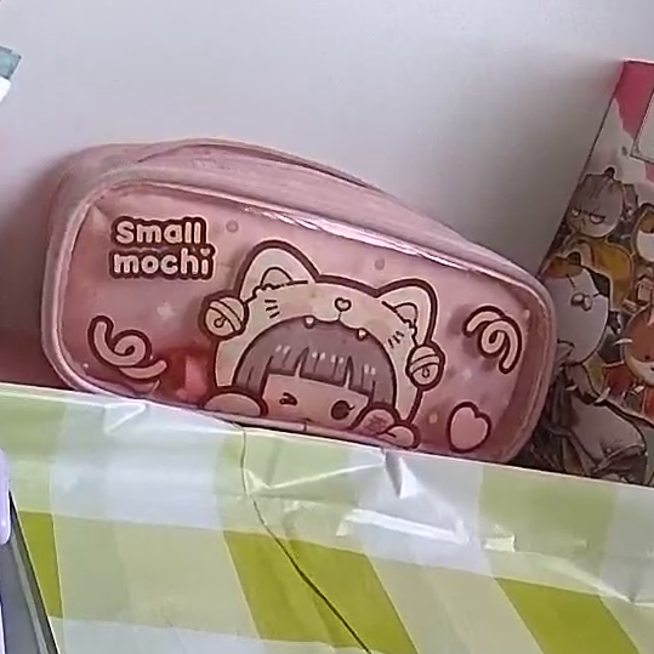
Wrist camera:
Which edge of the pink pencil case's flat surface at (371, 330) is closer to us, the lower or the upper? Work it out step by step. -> Normal (right, down, forward): (0.39, 0.29, -0.88)
Result: Upper.
